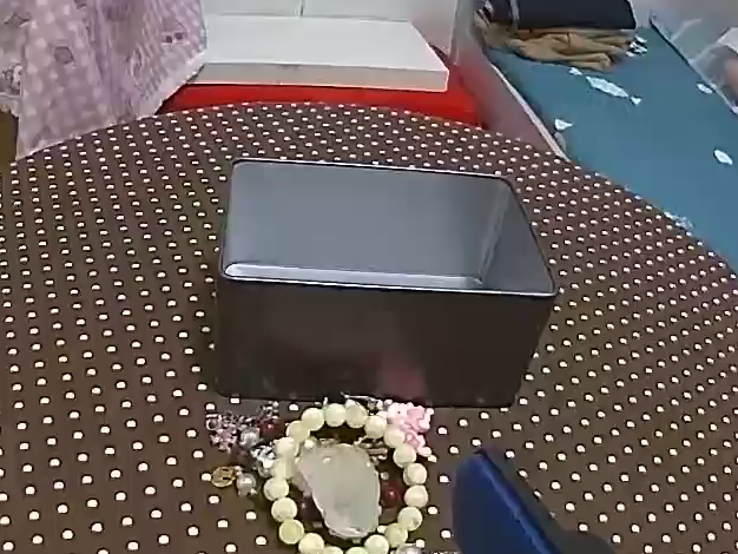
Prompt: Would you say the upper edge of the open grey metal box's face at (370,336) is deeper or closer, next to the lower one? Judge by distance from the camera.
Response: Closer

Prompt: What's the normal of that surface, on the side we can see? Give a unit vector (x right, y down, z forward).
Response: [0.10, 0.61, -0.78]

